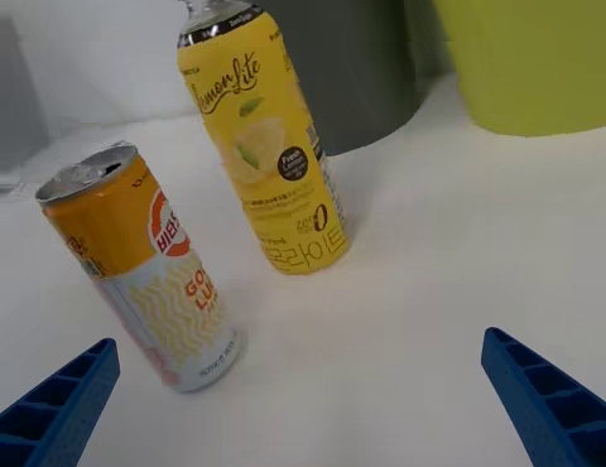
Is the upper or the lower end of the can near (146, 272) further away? lower
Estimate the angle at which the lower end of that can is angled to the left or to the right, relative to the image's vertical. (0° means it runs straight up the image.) 31° right
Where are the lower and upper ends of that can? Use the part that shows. (212, 381) and (80, 160)
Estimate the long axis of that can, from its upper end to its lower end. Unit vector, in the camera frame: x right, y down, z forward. x=0.33, y=0.81, z=0.49
